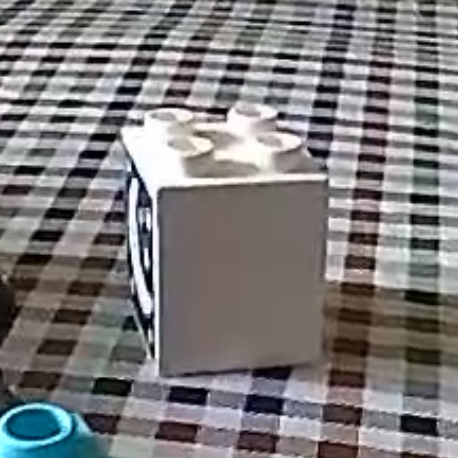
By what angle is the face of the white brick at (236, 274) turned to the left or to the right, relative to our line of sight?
Right by 16 degrees.

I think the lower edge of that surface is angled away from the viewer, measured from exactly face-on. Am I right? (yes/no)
Yes.

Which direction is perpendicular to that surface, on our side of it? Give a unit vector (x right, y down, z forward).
(0.25, 0.37, -0.89)

